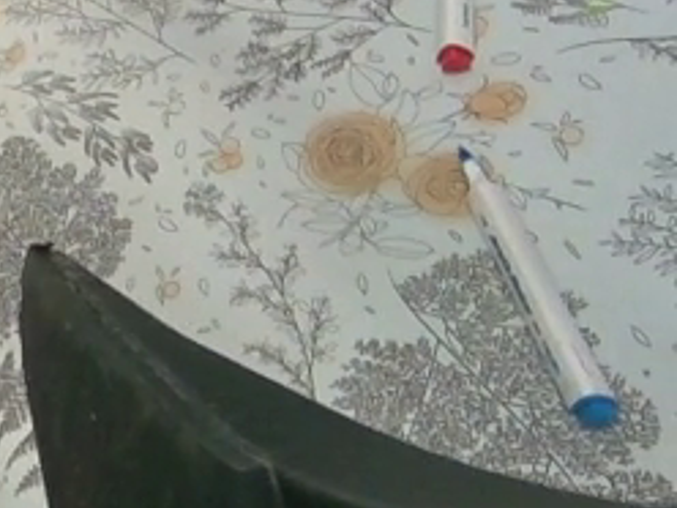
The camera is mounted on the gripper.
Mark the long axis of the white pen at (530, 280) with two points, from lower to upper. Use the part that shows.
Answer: (604, 425) and (463, 147)
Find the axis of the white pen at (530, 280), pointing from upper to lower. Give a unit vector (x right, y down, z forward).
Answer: x=0.27, y=0.83, z=-0.49
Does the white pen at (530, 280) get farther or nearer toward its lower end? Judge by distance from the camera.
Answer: nearer
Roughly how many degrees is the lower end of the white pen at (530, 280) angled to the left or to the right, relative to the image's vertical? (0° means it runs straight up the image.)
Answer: right by 27°
